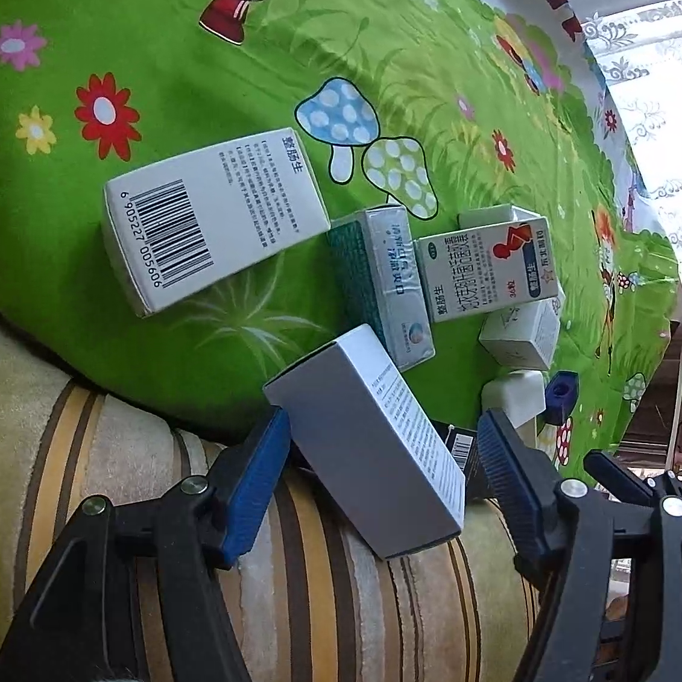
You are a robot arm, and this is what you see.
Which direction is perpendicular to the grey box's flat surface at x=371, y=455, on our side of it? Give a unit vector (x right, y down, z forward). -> [-0.24, 0.13, -0.96]
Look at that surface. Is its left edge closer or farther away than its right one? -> Farther away.
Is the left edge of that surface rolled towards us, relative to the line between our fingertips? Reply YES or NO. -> NO
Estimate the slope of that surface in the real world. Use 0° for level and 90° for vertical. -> 49 degrees.
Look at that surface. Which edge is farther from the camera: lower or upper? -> Lower.
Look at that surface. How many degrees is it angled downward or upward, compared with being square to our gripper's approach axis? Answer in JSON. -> {"direction": "up", "degrees": 12}
